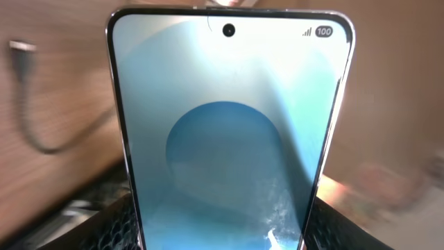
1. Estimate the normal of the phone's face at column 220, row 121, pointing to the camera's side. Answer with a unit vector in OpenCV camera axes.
x=-0.01, y=0.37, z=-0.93
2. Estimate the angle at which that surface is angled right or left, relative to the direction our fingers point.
0 degrees
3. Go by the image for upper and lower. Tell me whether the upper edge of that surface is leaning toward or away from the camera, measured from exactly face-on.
Toward
